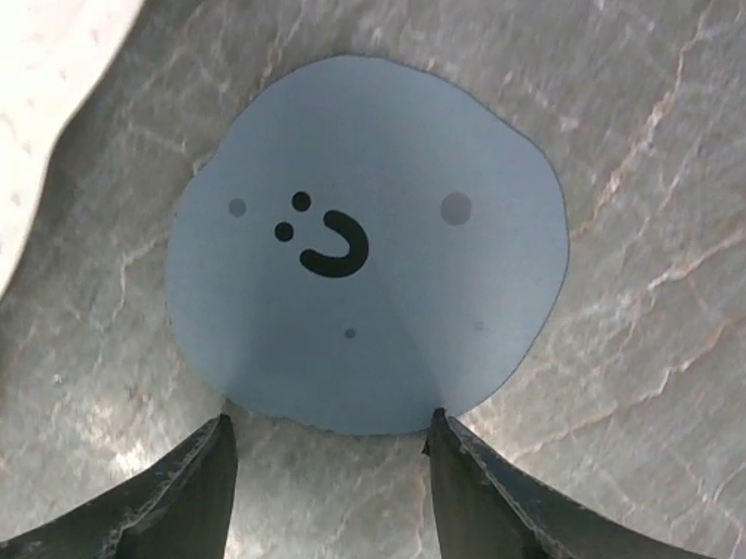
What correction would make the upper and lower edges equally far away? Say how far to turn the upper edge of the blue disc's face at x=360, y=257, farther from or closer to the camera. Turn it farther from the camera by 5 degrees.
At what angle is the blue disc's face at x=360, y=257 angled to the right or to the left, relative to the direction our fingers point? To the right by 1 degree.
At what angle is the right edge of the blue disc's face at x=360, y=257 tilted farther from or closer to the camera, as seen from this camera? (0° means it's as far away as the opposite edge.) Farther from the camera by 3 degrees.
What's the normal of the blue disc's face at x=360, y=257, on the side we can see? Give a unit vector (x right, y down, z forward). [0.07, 0.11, -0.99]
